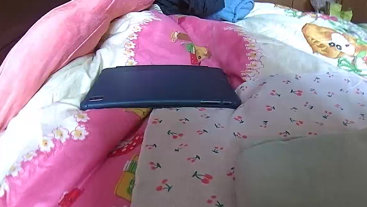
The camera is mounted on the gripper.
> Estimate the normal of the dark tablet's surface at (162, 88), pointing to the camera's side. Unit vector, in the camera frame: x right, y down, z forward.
(0.05, -0.88, -0.48)
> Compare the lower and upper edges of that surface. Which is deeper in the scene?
upper
